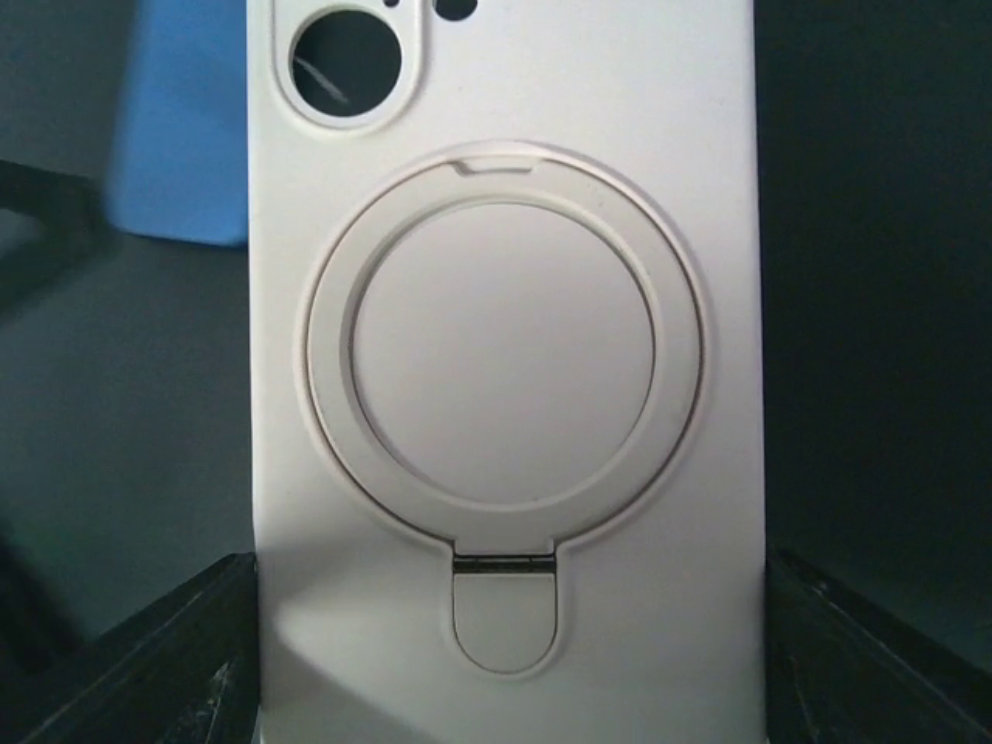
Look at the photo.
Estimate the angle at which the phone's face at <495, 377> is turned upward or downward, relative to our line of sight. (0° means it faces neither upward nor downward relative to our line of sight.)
0 deg

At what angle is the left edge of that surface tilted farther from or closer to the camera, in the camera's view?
0 deg

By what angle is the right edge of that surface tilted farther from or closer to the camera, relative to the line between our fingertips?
Farther by 1 deg

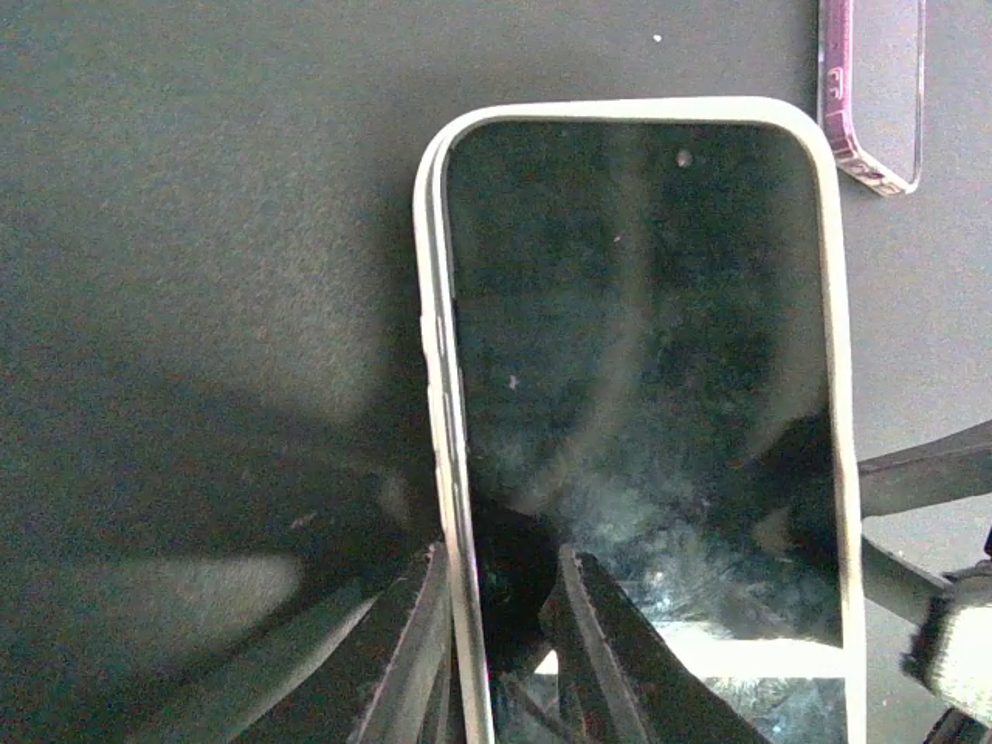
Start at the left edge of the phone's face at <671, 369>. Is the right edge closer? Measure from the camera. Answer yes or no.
No

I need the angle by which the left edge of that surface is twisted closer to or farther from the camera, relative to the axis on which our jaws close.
Closer by 13 deg

